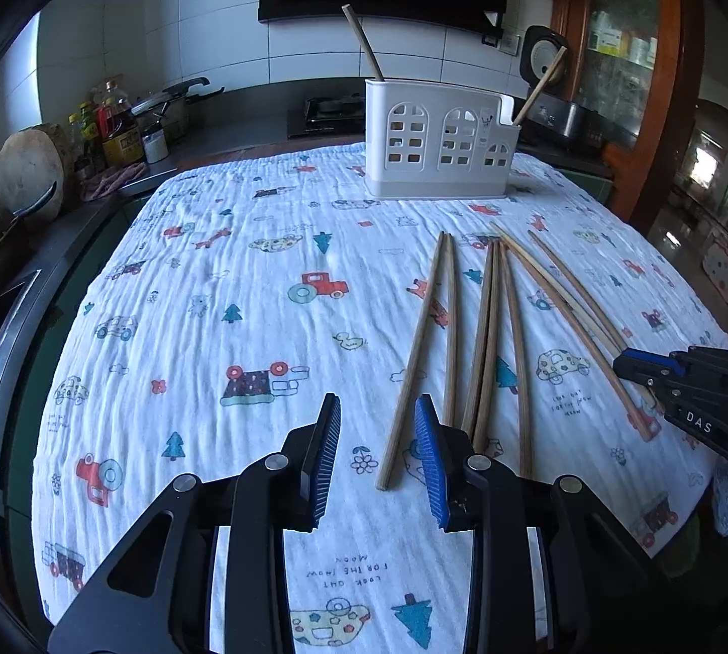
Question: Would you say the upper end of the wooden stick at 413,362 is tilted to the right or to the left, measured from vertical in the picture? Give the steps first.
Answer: Ends: upper 441,232; lower 379,489
Result: Right

